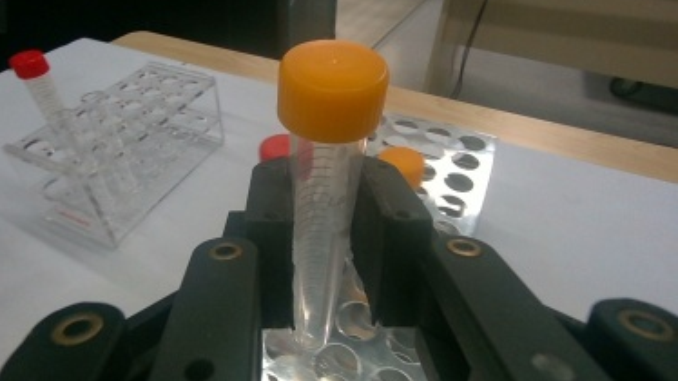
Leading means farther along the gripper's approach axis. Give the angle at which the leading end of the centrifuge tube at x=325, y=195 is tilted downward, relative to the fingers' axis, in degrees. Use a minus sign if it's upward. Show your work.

Ends: lower x=308, y=348; upper x=341, y=40
Axis, upper to lower (right, down, forward): x=-0.10, y=0.73, z=0.68
Fingers: x=-0.11, y=-0.30, z=0.95
Result: 64

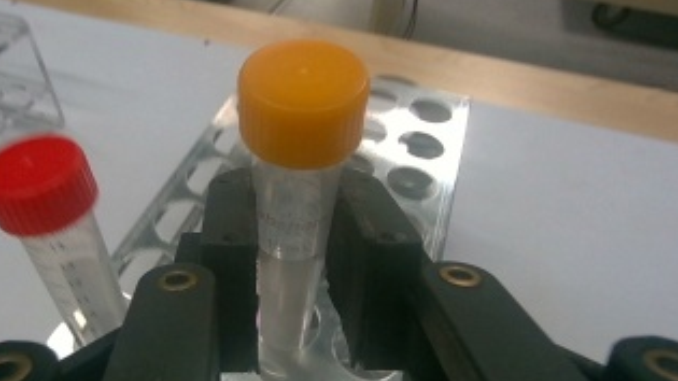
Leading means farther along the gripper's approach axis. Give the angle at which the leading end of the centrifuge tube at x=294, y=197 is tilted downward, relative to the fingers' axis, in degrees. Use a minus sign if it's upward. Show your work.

Ends: lower x=283, y=350; upper x=305, y=40
Axis, upper to lower (right, down, forward): x=-0.12, y=0.63, z=0.76
Fingers: x=-0.17, y=-0.26, z=0.95
Result: 55

